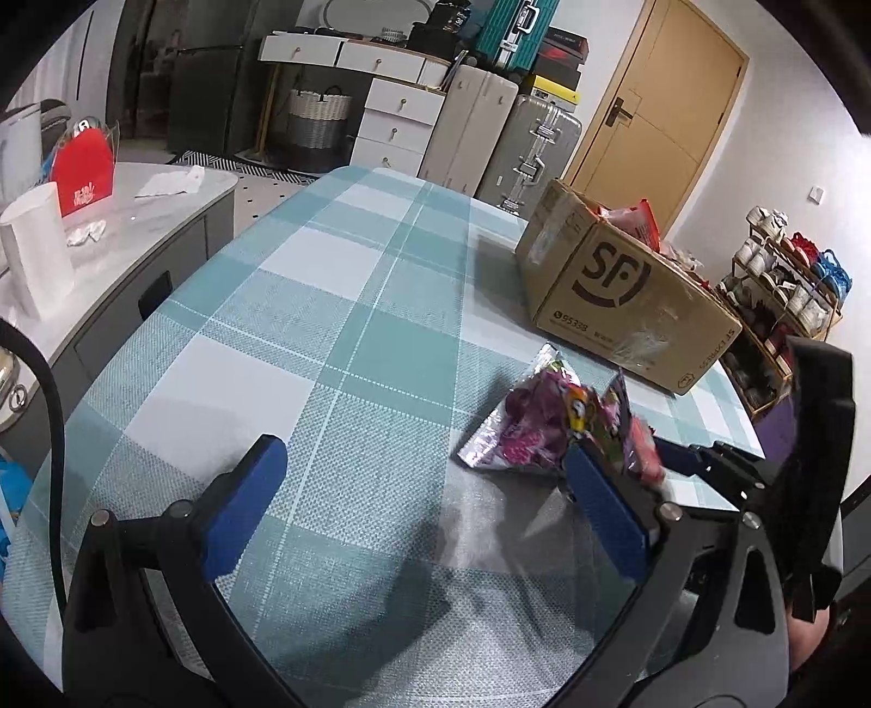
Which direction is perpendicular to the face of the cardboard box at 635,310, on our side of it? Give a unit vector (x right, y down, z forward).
x=-0.23, y=0.60, z=-0.76
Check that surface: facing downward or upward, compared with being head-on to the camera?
Down
